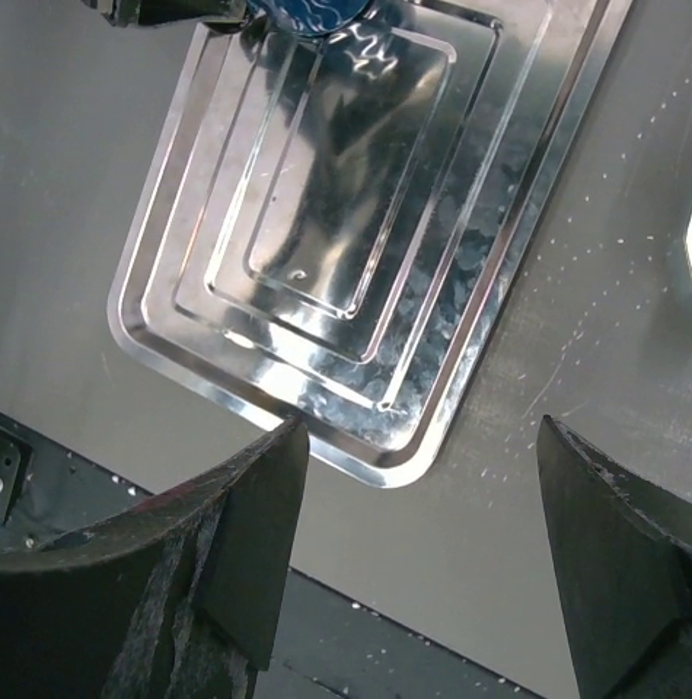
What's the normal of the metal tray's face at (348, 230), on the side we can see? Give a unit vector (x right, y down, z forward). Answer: [-0.40, 0.03, -0.91]
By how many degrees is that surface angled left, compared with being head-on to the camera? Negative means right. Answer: 24
